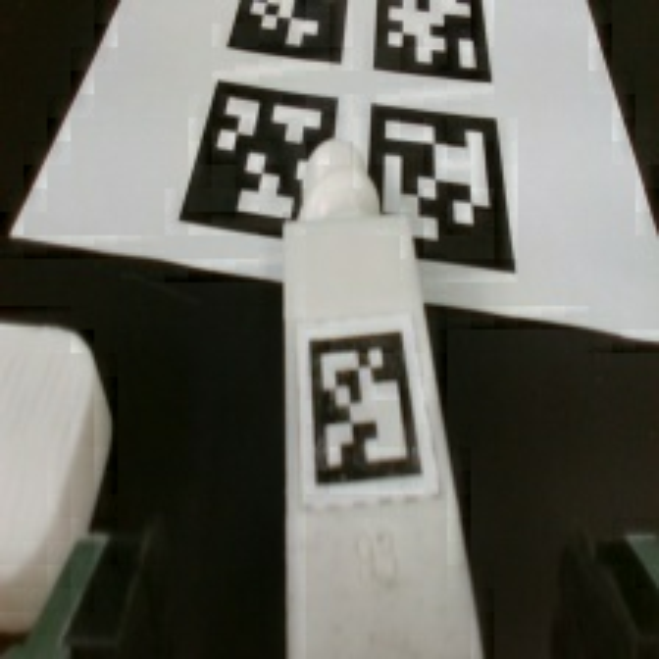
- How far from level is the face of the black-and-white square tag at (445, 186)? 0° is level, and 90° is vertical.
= 0°.
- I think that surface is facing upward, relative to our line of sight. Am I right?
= Yep.
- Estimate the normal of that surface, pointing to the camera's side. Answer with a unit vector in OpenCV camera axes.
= (0.02, -0.67, -0.74)
